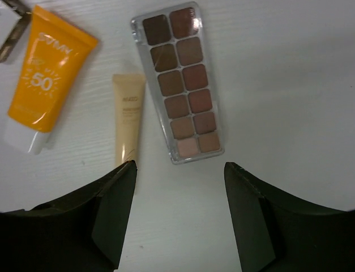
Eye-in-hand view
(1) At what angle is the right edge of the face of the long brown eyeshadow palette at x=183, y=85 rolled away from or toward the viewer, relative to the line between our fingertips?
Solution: Away by 2 degrees
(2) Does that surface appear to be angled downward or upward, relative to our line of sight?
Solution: Down
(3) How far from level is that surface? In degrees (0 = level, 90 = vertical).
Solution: 1 degree
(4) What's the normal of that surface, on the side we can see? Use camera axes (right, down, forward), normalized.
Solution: (0.01, 0.44, -0.90)
